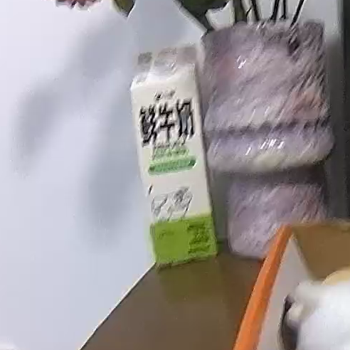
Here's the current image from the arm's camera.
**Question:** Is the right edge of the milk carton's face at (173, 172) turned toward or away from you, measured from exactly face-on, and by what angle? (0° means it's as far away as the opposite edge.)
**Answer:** Toward me by 7 degrees.

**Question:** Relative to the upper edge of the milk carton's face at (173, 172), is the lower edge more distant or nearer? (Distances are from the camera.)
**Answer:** More distant.

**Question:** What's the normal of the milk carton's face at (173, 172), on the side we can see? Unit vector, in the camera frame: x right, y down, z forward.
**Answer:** (-0.11, 0.16, -0.98)

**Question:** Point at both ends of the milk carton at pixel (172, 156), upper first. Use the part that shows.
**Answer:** (162, 50) and (187, 261)

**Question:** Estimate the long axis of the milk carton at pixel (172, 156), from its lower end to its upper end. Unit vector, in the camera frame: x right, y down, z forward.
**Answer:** (-0.16, -0.98, -0.13)

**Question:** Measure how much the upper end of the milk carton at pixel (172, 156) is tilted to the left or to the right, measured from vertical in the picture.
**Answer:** To the left by 7 degrees.

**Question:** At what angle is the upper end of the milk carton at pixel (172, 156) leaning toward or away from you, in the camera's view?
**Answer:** Toward me by 6 degrees.

